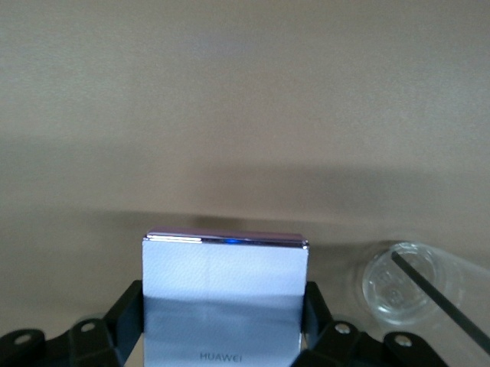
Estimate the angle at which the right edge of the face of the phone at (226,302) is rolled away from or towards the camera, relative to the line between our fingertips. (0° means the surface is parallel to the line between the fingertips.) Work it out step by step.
Normal (right, down, forward): (-0.02, 0.11, -0.99)
Line between the fingertips: (1.00, -0.01, 0.00)
Result: 1 degree towards the camera
